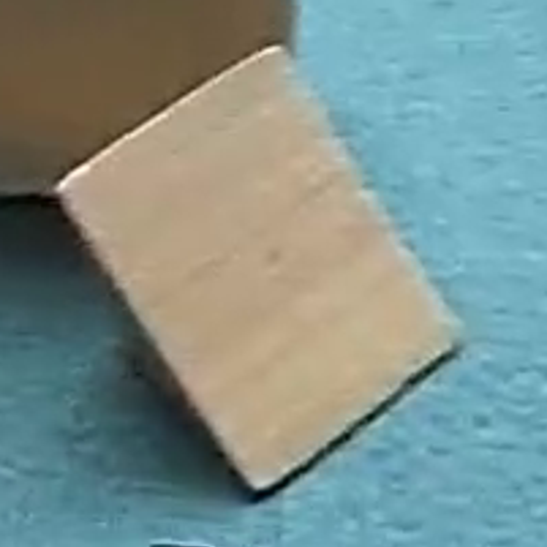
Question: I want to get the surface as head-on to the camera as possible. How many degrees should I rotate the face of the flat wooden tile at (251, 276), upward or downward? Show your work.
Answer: Normal (right, down, forward): (0.28, -0.04, -0.96)
Result: Turn it 3° down

